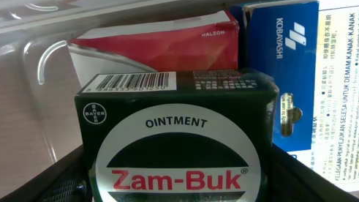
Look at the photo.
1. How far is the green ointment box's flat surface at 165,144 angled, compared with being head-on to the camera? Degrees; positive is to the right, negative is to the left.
-5
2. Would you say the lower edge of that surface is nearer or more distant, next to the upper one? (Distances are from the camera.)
More distant
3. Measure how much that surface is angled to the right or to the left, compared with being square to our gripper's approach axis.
3° left
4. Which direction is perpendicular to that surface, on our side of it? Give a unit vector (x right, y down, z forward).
x=-0.02, y=0.36, z=-0.93
